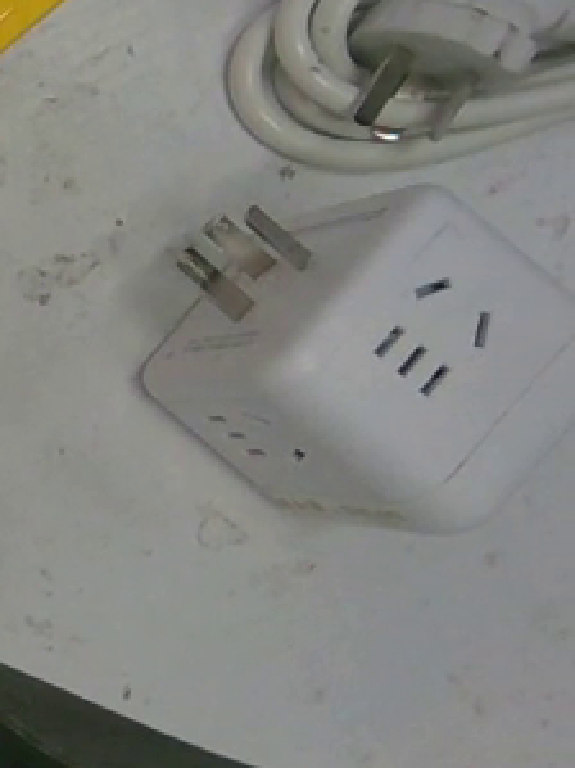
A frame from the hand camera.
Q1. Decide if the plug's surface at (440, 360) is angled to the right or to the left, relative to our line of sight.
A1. to the right

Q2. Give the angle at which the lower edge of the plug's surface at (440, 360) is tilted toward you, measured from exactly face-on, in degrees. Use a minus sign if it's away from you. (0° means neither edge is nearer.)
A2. 4

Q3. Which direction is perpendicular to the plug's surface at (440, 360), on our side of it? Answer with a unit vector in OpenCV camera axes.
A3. x=0.55, y=-0.04, z=-0.83

